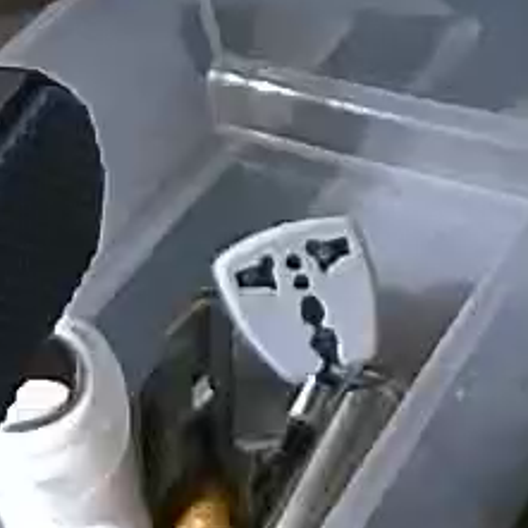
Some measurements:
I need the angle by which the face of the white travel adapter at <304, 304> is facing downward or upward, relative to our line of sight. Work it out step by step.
Normal (right, down, forward): (0.08, -0.01, -1.00)
Result: downward by 1°
